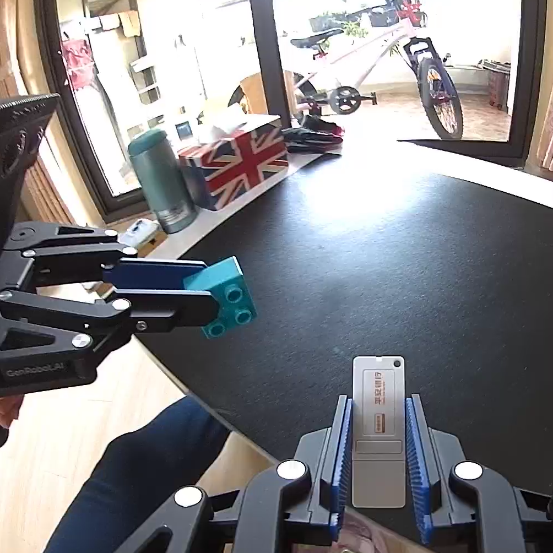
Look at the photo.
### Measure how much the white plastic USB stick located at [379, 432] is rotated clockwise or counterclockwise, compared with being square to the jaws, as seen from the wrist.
0°

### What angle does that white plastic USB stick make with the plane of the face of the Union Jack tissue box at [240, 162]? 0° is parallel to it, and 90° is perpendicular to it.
31°

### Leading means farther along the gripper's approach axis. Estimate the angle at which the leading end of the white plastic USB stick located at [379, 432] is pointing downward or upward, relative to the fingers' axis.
Up by 57°

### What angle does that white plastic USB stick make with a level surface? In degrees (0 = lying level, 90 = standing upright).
21°

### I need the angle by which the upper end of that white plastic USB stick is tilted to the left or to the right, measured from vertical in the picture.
0°

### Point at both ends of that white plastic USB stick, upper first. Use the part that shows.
[379, 356] and [378, 508]

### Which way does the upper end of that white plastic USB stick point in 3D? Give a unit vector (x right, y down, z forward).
x=0.12, y=-0.90, z=0.43

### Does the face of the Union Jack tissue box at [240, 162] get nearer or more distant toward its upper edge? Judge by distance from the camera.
Nearer

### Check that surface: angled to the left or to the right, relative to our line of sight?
Right

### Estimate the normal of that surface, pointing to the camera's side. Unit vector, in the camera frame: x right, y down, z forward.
x=0.66, y=0.34, z=-0.67

